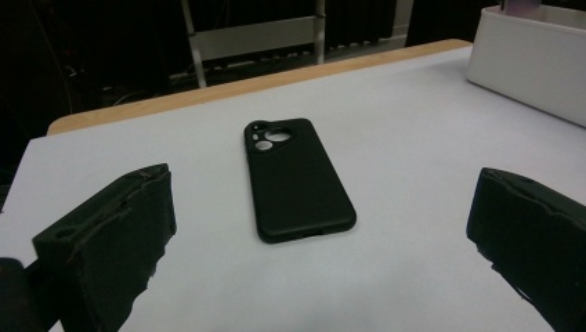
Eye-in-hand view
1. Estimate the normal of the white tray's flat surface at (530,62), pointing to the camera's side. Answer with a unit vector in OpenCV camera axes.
[-0.88, 0.35, -0.32]
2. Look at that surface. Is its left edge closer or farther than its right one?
farther
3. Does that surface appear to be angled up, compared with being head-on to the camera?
nope
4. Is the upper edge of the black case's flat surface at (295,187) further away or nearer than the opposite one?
further away
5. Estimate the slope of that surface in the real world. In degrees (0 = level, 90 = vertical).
0 deg
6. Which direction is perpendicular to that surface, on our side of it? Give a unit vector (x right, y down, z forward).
[-0.02, -0.78, -0.63]
